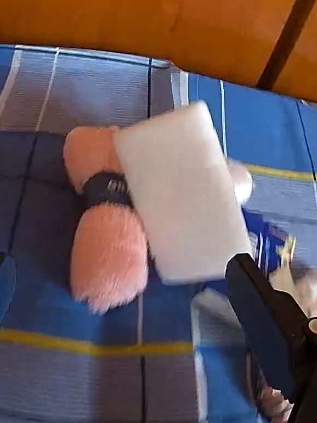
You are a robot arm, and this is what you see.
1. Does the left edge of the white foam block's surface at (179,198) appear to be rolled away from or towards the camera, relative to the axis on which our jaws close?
away
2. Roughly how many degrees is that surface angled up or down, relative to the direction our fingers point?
0°
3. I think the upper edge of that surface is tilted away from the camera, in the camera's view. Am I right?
no
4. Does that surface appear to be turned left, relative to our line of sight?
yes
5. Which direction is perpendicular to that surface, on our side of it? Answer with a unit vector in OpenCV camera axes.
x=-0.38, y=0.35, z=-0.86
